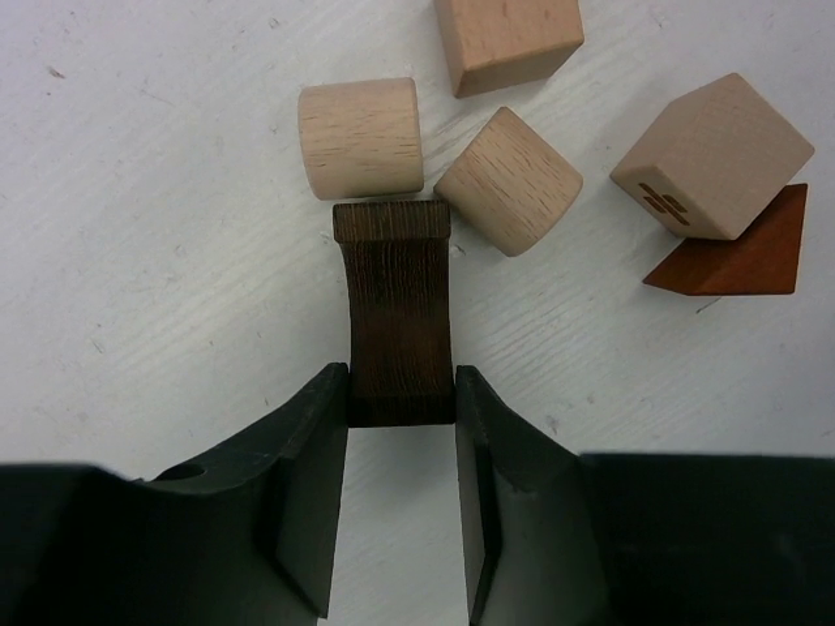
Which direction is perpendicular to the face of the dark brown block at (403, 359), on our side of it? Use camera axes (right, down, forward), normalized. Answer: (-0.02, 0.03, -1.00)
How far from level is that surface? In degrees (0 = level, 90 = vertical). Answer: 9 degrees
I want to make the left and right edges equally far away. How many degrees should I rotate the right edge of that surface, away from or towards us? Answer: turn it 2 degrees away from us
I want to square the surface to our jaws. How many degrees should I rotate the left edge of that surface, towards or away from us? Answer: turn it 1 degree towards us
